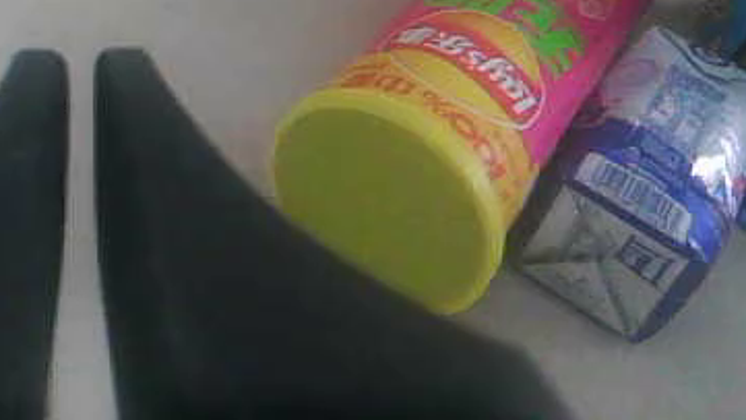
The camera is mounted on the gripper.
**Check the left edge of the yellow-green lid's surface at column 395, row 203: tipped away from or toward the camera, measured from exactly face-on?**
Away from the camera

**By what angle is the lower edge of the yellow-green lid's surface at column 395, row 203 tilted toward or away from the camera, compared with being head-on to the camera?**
Away from the camera by 37°

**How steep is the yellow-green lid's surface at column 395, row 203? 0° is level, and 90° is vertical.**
89°

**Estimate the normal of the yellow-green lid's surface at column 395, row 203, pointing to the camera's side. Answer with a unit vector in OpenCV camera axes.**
[-0.43, 0.56, -0.71]

